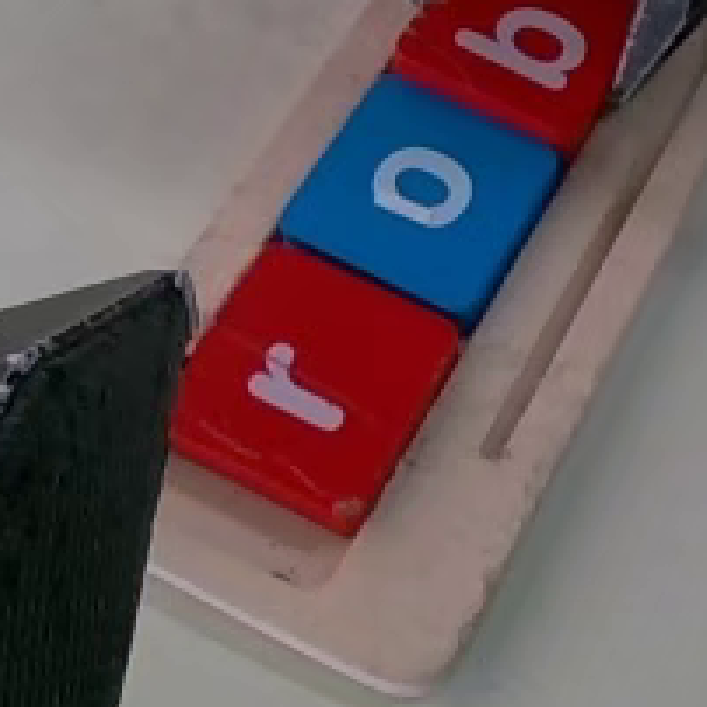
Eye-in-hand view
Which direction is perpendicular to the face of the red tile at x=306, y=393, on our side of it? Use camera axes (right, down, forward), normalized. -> (-0.04, -0.44, -0.90)
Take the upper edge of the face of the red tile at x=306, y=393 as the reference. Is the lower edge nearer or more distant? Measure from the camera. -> nearer
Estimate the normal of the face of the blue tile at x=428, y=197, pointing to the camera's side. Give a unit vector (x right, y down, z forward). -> (-0.04, -0.42, -0.91)
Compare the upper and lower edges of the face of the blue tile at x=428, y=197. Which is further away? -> upper
